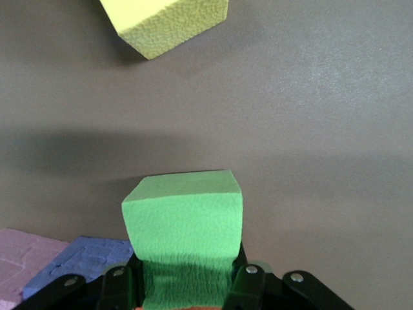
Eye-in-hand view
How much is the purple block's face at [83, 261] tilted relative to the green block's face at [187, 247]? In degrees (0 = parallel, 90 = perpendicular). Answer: 88°
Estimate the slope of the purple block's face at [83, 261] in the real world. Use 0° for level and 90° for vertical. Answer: 87°
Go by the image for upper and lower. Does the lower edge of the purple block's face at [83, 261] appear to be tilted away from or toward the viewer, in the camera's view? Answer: toward the viewer
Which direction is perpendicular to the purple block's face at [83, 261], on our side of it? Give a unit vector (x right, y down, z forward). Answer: x=0.07, y=-0.99, z=-0.14
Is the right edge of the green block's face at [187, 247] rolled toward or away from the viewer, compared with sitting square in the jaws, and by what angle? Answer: 0°
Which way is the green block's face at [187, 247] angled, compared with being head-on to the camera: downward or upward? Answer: downward
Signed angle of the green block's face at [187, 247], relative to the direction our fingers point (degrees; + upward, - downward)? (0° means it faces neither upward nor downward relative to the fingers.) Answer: -4
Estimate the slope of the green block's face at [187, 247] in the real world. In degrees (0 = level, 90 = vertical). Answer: 2°
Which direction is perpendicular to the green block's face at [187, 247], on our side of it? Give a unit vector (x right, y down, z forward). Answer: x=0.01, y=0.18, z=-0.98
